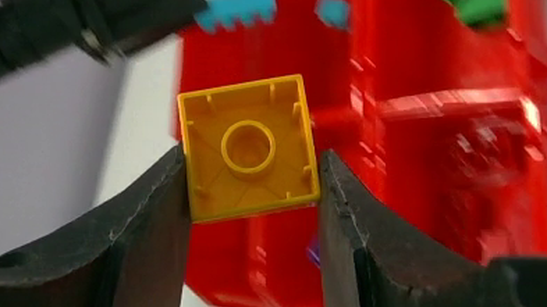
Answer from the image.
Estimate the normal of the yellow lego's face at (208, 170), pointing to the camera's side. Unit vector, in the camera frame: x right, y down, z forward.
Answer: (0.05, -0.23, -0.97)
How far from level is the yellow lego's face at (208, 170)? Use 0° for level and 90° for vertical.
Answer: 48°.
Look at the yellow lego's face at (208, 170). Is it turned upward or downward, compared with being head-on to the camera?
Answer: Up.
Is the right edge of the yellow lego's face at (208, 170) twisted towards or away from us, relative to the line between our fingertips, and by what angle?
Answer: 4° away.
